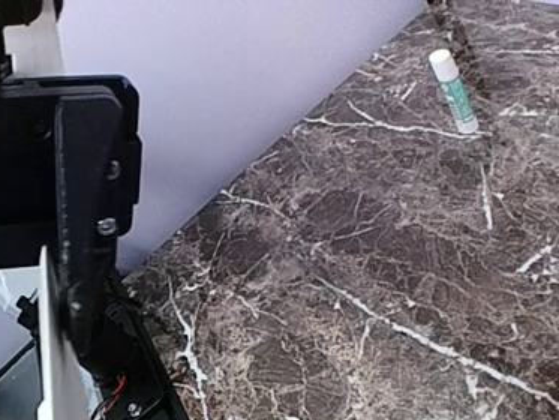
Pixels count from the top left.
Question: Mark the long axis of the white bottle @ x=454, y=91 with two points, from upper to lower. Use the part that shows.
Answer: x=437, y=50 and x=470, y=133

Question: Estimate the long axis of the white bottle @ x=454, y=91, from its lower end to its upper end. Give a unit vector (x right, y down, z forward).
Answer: (-0.48, -0.70, -0.53)

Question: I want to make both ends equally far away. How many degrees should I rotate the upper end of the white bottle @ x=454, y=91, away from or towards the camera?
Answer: Turn it 30 degrees away from the camera.

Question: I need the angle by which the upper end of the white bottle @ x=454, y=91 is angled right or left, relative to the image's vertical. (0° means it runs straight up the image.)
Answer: 22 degrees left.

